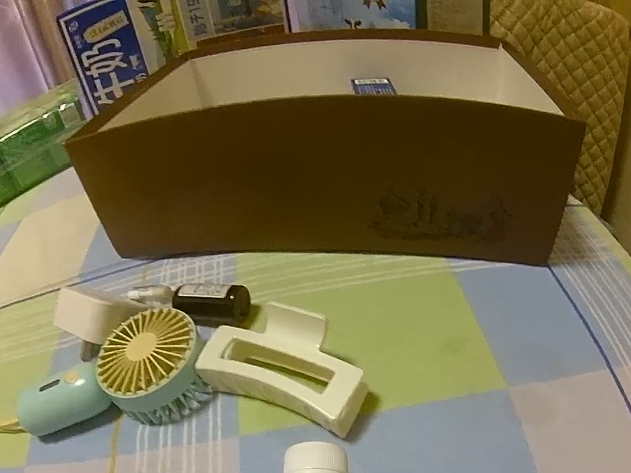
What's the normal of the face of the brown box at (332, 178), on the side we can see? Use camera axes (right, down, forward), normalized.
[-0.15, 0.61, -0.78]
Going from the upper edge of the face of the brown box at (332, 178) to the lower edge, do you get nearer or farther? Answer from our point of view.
farther
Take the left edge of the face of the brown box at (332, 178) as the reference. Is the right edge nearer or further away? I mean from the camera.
nearer
